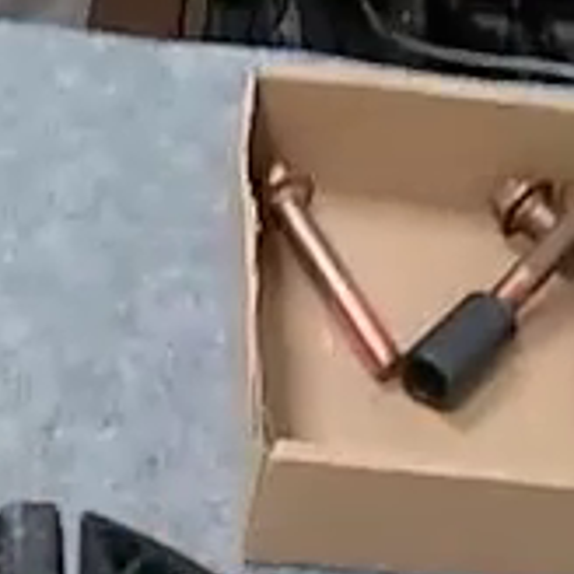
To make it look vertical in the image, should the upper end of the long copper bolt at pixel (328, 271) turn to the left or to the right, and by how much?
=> Turn it right by 32°
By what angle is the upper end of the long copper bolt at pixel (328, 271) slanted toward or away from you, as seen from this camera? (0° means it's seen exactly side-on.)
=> Away by 42°
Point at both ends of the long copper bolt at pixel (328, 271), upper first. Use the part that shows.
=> (265, 169) and (391, 375)
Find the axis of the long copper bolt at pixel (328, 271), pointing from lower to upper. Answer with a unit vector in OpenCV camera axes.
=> x=-0.37, y=-0.65, z=0.66
